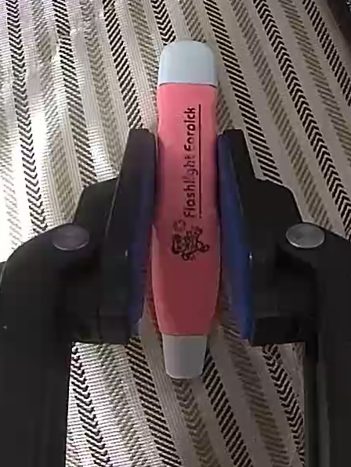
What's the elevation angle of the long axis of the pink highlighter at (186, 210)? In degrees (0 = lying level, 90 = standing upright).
5°

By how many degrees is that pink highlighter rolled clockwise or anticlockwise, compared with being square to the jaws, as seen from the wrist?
0°

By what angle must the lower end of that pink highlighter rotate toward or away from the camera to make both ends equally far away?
turn it away from the camera by 5°

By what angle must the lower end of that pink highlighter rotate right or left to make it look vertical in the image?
0°

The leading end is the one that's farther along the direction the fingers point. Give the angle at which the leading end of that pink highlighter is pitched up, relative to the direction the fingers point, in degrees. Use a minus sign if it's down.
47

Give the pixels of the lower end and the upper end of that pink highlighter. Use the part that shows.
(187, 378) and (184, 41)

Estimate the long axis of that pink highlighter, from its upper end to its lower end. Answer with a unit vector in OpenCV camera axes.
x=0.00, y=1.00, z=-0.04

